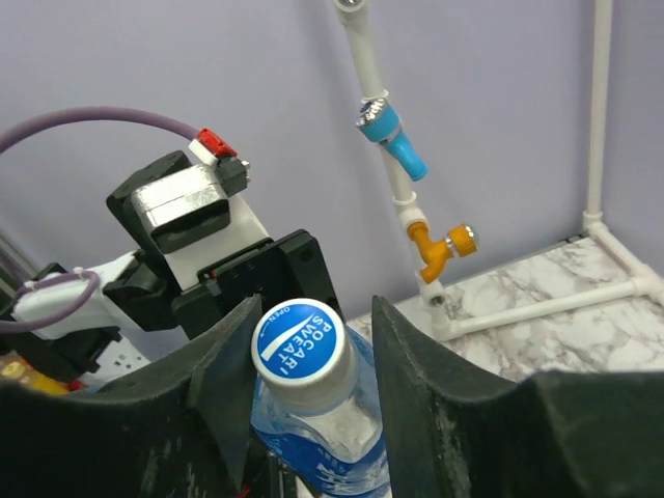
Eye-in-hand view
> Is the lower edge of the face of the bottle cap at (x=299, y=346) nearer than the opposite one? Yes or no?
Yes.
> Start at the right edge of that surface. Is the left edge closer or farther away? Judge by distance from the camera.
Farther away.
